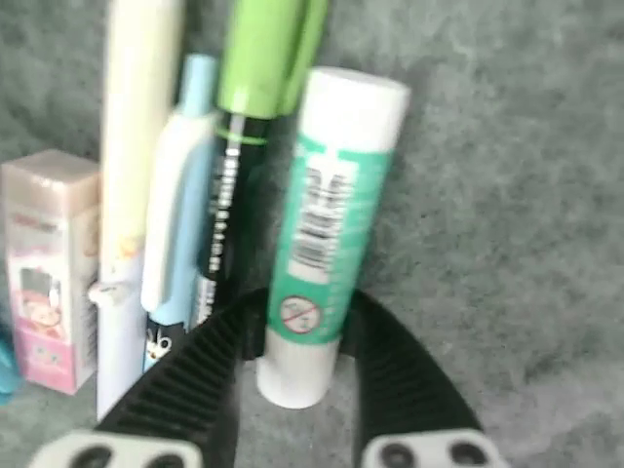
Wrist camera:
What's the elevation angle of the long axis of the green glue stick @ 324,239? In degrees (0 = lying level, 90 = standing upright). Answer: 0°.
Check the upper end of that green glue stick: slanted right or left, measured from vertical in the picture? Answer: Right.
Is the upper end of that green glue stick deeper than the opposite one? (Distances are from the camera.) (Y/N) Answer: N
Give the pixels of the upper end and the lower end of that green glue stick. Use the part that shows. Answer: 366,73 and 282,407
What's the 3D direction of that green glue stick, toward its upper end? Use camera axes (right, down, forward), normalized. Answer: x=0.21, y=-0.89, z=-0.41
